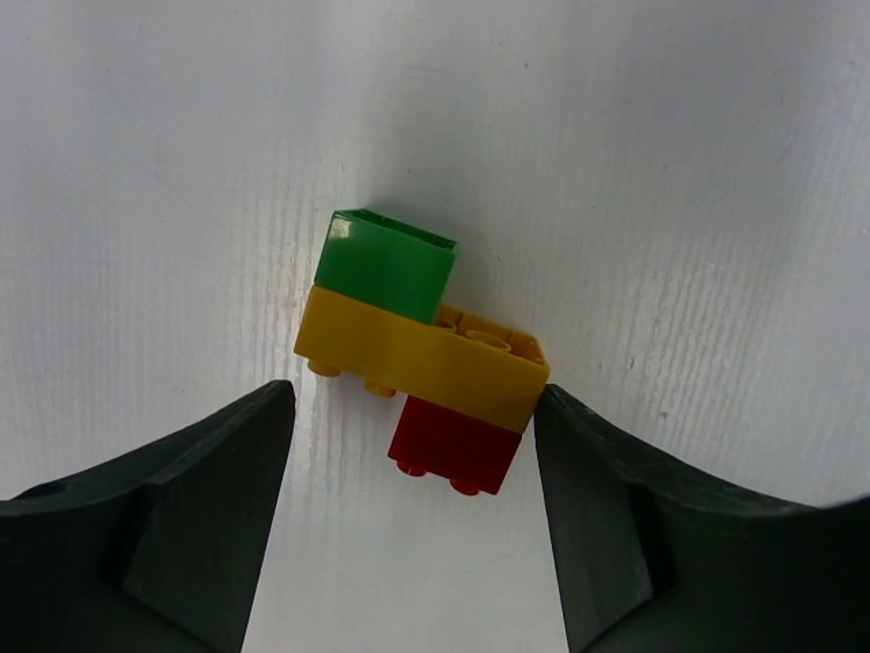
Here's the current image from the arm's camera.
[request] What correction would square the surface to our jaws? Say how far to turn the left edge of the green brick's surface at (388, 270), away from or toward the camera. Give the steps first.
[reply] Normal (right, down, forward): (-0.01, 0.20, -0.98)
Line between the fingertips: (1.00, 0.00, 0.01)
Result: turn it 1° toward the camera
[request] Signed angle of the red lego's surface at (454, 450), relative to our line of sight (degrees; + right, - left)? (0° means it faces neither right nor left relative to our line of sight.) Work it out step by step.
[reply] Normal (right, down, forward): (-0.06, 0.27, -0.96)
Result: -2
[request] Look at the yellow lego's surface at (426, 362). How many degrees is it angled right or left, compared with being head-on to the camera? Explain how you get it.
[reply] Normal (right, down, forward): (0.00, 0.21, -0.98)
Result: 1° left
